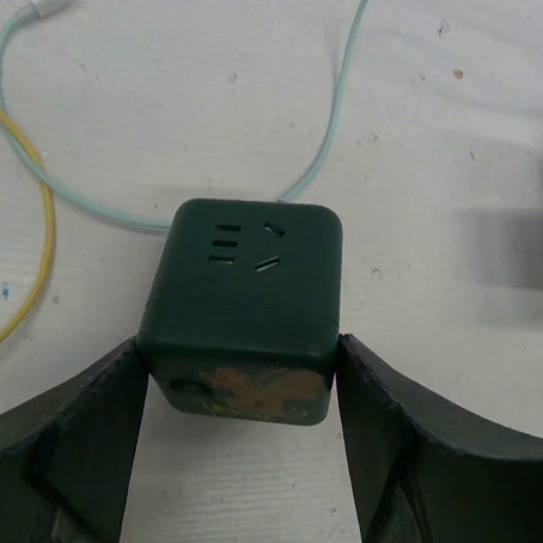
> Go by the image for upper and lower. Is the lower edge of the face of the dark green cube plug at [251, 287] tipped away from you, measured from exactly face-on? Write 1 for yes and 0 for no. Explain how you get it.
Normal (right, down, forward): [-0.02, -0.58, -0.82]
Result: 0
